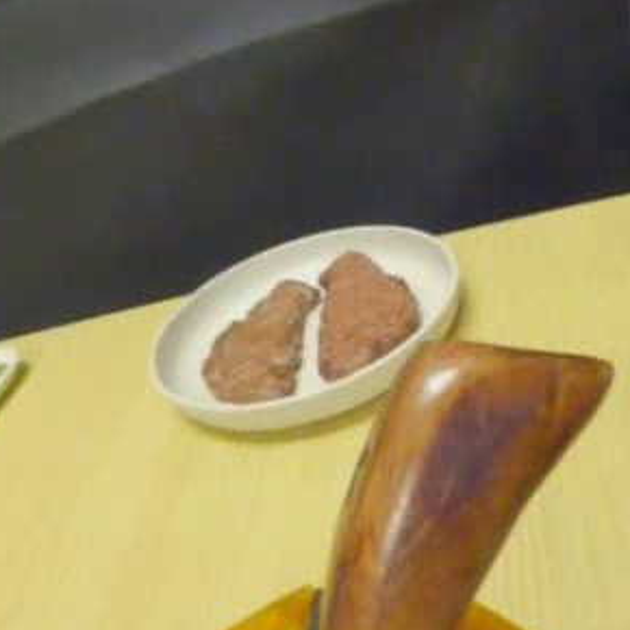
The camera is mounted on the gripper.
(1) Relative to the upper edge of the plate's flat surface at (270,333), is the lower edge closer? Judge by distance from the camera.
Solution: yes
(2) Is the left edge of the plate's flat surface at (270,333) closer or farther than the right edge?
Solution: farther
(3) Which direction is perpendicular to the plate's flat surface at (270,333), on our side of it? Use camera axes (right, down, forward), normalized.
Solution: x=-0.36, y=-0.80, z=-0.49
